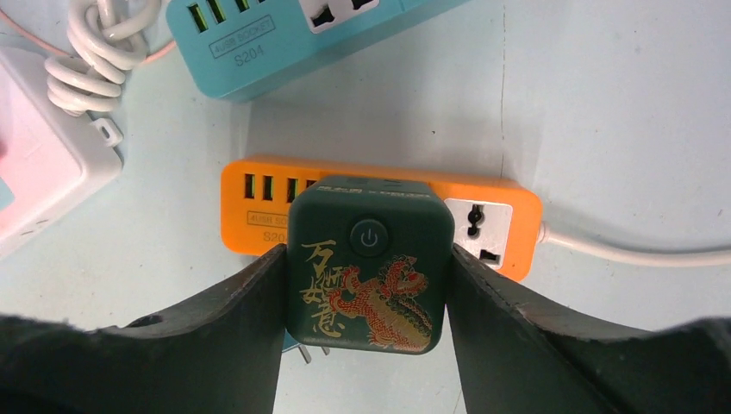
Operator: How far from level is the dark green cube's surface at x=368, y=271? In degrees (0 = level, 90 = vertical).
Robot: 5 degrees.
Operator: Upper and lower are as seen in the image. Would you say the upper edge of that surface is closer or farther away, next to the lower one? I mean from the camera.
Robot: Closer.
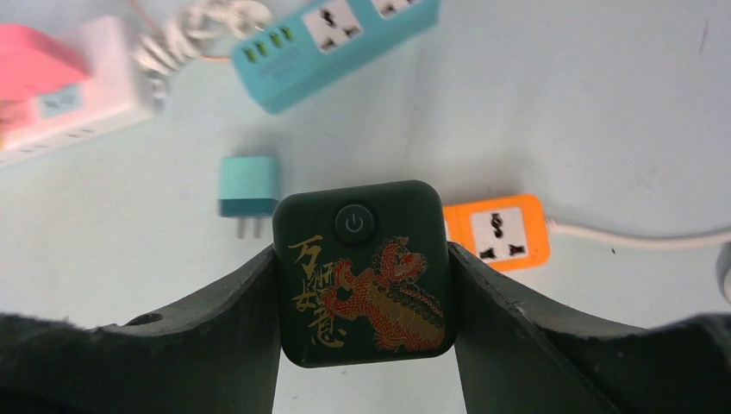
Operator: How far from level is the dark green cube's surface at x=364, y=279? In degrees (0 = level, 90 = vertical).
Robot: 8 degrees.
